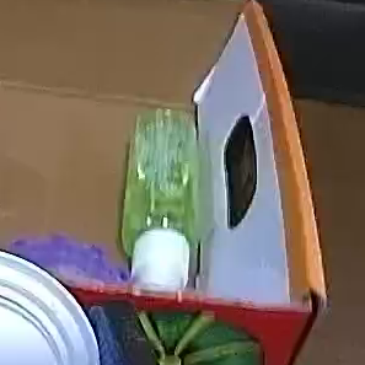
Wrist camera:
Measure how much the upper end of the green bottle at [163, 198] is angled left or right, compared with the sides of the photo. 5 degrees right
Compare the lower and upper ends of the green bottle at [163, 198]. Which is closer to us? the lower end
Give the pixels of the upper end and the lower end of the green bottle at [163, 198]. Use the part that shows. [169, 108] and [155, 288]
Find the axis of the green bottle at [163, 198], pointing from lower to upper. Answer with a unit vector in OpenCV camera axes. [0.03, -0.65, 0.76]
